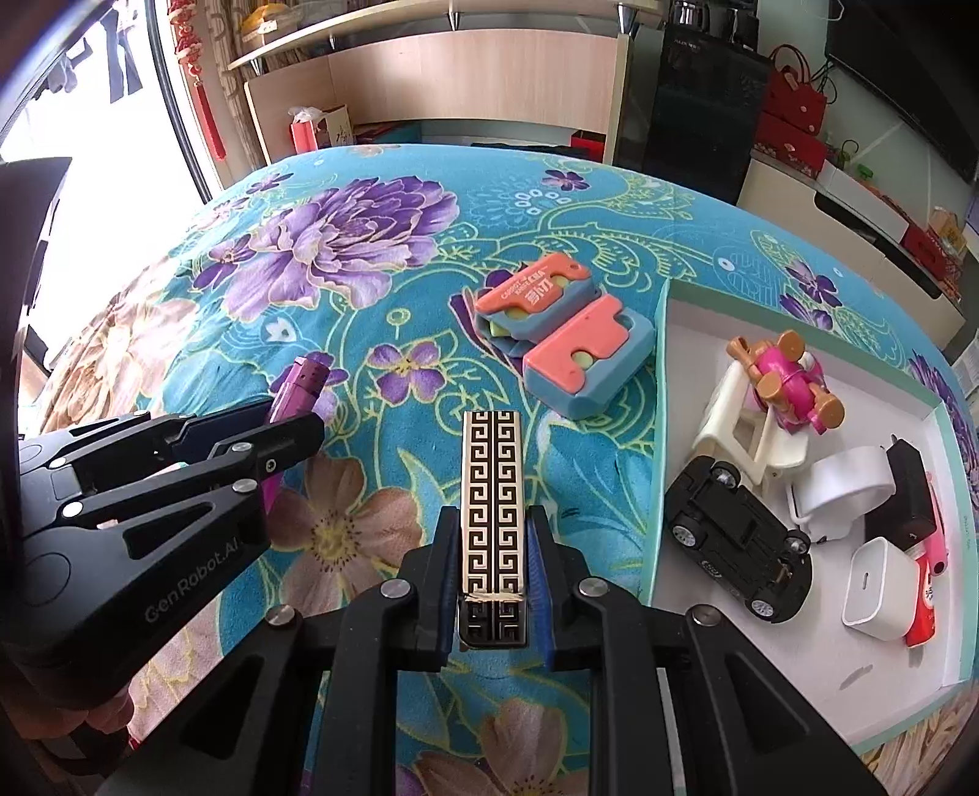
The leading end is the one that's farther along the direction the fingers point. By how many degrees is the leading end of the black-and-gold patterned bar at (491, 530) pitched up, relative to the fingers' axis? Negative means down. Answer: 45
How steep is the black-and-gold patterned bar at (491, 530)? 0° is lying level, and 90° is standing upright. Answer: 0°.
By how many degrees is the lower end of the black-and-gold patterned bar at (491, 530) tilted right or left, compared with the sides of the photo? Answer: Right by 2°.
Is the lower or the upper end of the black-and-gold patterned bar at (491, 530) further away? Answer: The upper end.
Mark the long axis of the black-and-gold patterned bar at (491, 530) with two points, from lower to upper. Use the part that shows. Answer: (495, 649) and (488, 409)
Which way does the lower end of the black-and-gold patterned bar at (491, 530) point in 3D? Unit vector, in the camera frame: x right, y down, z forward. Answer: (0.03, 0.83, -0.56)
